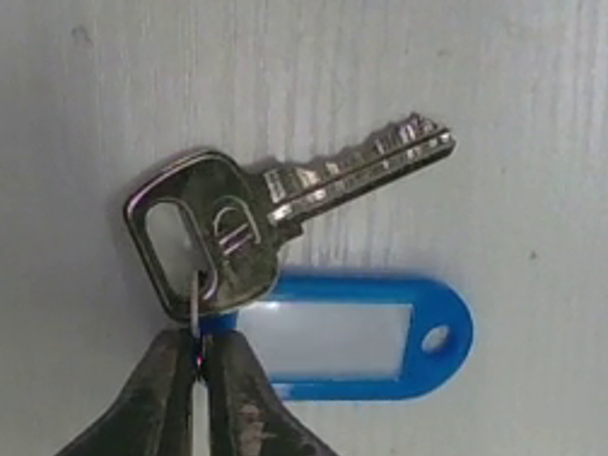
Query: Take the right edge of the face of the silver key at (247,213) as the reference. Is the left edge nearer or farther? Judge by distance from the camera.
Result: Nearer.
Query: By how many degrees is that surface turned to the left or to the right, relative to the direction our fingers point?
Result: 16° right.
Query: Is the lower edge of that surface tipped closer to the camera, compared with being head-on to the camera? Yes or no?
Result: No.
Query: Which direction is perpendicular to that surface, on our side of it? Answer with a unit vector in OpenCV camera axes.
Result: [0.32, 0.22, -0.92]
